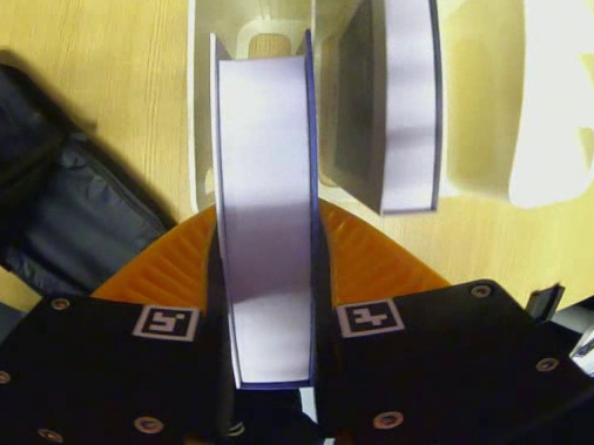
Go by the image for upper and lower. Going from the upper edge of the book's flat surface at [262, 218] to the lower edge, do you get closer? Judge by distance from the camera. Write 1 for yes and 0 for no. 0
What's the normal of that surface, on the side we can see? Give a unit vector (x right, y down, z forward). x=0.06, y=0.16, z=-0.99
